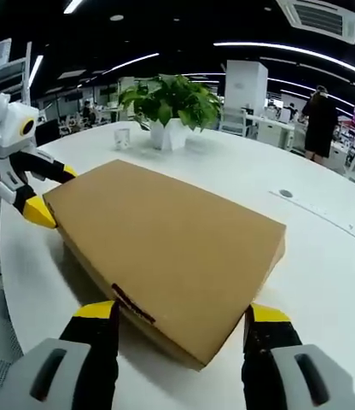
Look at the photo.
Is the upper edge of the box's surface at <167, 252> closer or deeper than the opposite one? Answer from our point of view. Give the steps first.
Normal (right, down, forward): x=0.02, y=-0.83, z=-0.56
Result: Deeper
